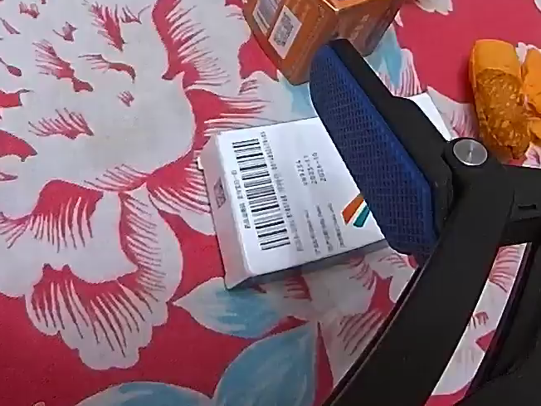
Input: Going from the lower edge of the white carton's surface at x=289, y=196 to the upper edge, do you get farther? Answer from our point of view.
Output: Yes.
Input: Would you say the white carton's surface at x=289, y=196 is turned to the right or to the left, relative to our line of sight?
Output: Right.
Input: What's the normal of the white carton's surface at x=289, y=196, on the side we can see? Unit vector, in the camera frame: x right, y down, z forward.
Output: x=0.33, y=-0.35, z=-0.88
